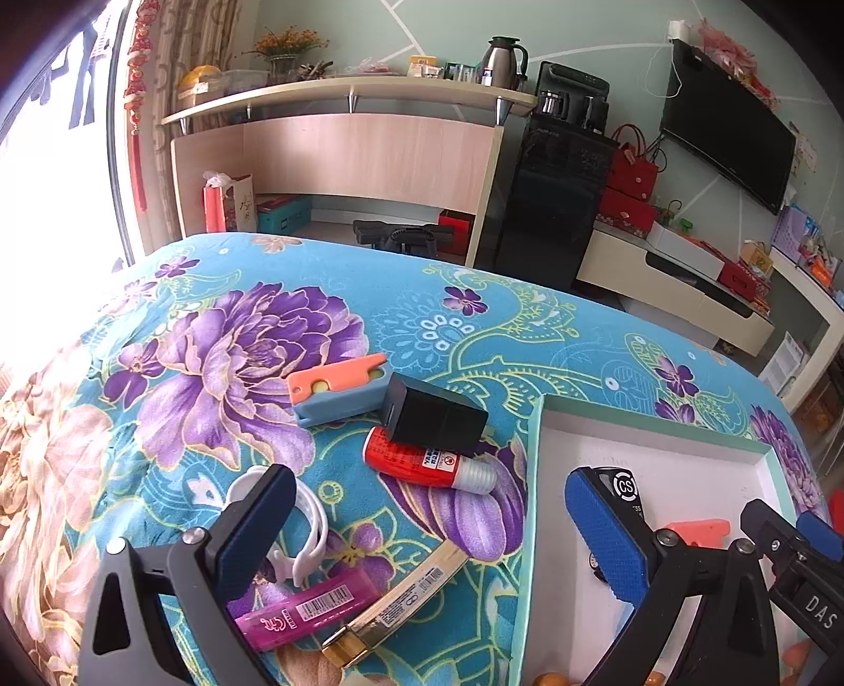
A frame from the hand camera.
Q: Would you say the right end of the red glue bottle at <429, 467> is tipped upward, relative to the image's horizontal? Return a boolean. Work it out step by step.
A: Ends: right <497, 482>; left <362, 450>
Result: False
